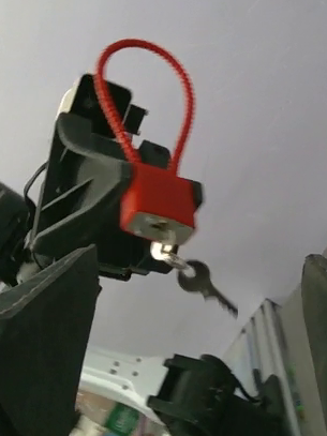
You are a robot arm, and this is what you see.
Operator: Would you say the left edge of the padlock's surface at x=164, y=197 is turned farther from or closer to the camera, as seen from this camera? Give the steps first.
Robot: Normal (right, down, forward): (0.49, -0.34, -0.81)
Result: closer
